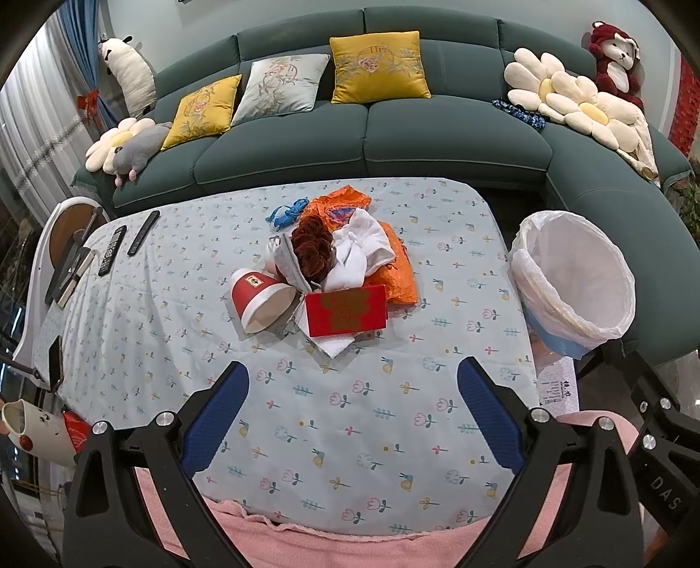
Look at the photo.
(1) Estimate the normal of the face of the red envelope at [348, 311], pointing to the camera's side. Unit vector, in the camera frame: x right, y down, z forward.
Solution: (0.04, 0.26, -0.96)
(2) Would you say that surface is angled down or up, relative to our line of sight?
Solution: Down
